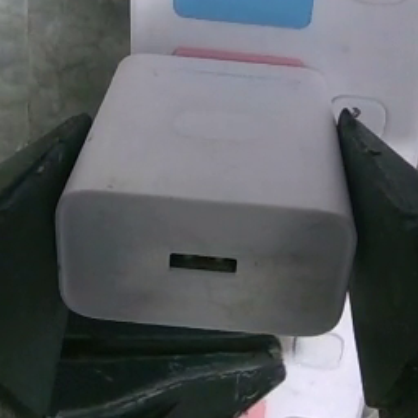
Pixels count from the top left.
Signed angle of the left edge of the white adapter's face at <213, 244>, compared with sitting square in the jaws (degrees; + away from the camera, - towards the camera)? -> 2
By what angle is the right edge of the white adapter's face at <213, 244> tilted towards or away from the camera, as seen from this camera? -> 6° towards
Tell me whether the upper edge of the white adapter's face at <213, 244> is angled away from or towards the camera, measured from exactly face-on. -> towards
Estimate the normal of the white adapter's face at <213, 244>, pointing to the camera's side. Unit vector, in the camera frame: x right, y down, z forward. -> x=-0.08, y=0.59, z=-0.81
